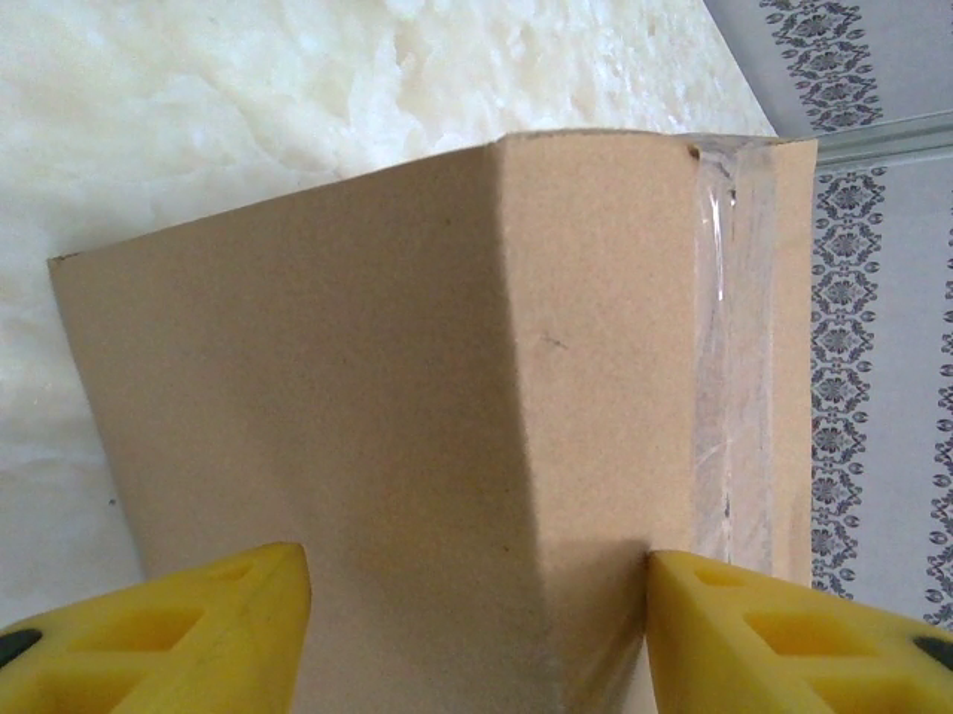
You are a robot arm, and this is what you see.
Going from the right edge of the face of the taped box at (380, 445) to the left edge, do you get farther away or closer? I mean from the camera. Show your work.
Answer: Normal (right, down, forward): x=-0.61, y=0.28, z=-0.75
Result: Farther away
